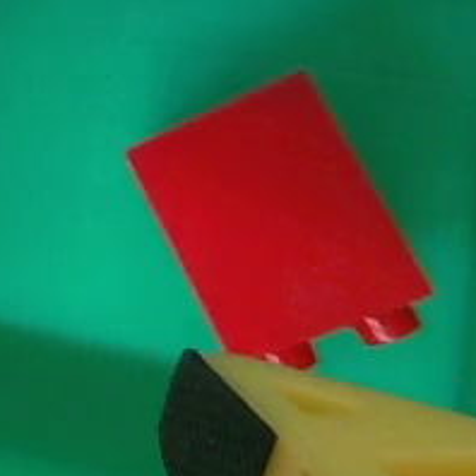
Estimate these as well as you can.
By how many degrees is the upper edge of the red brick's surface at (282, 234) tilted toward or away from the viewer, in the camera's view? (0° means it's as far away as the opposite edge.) 1° toward the viewer.
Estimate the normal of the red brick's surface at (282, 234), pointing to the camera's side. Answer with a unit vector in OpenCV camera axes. [-0.02, 0.03, -1.00]
